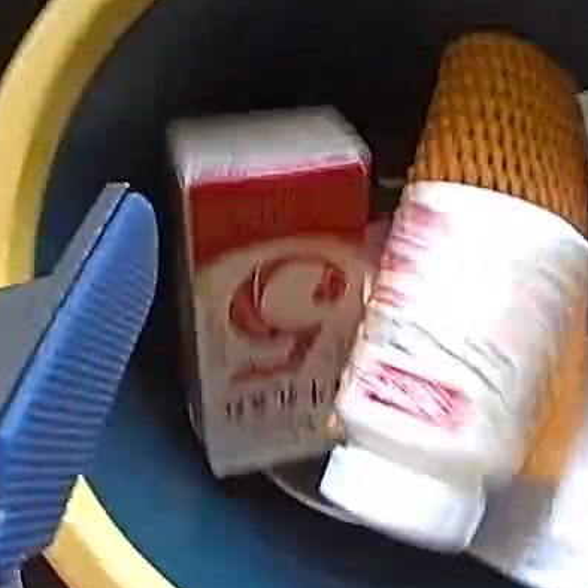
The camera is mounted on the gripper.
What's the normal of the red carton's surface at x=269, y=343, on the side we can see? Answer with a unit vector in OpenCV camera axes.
x=0.29, y=0.39, z=-0.88

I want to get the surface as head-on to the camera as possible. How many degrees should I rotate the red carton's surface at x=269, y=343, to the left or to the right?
Turn it 17 deg to the left

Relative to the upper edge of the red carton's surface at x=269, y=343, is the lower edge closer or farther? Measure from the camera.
Farther

